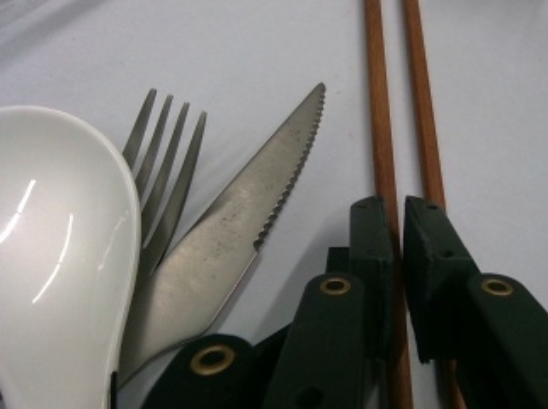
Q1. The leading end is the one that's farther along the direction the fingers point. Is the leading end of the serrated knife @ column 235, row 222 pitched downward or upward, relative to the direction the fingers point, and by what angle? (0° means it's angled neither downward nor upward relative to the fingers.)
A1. 37° up

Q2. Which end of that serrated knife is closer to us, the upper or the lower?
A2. lower

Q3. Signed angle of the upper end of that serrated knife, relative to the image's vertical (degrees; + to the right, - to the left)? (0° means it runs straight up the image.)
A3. 35

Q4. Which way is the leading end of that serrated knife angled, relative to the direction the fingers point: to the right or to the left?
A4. right

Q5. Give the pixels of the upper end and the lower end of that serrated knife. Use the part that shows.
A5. column 329, row 89 and column 122, row 382

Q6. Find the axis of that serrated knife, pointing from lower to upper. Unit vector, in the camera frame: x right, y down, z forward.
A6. [0.49, -0.76, 0.43]

